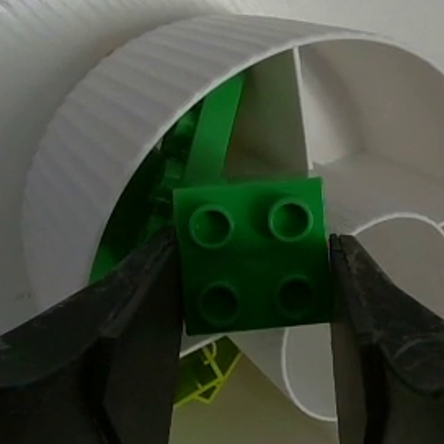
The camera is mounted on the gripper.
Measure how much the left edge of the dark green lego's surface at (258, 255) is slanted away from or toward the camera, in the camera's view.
0°.
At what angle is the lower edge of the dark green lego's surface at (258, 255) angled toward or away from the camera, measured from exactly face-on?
12° away from the camera.
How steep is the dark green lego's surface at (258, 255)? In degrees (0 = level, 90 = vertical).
34°.
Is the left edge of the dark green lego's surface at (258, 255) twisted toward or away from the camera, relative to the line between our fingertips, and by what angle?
3° toward the camera.
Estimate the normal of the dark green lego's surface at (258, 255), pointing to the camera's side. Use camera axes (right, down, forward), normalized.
x=-0.05, y=0.15, z=-0.99
